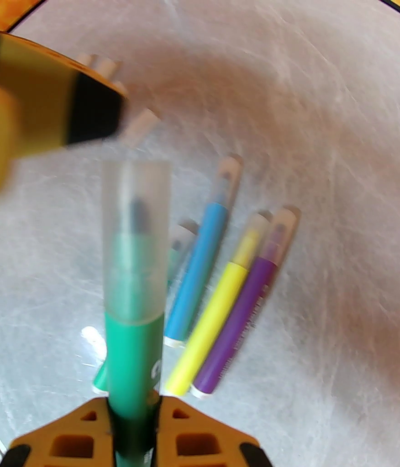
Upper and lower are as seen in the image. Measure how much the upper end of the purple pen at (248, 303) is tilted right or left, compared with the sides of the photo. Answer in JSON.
{"direction": "right", "degrees": 26}
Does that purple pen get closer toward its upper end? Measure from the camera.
No.
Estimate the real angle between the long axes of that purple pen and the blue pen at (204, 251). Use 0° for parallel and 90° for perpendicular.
8 deg.
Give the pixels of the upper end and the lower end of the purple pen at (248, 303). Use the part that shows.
(290, 205) and (196, 396)
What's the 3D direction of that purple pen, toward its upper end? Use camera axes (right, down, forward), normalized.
[0.44, -0.86, 0.26]
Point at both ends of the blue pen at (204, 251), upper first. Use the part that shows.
(233, 154) and (169, 346)
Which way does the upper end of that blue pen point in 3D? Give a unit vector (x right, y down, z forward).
[0.31, -0.91, 0.29]
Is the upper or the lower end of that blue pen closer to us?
Lower.
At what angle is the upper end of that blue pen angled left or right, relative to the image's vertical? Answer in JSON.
{"direction": "right", "degrees": 18}
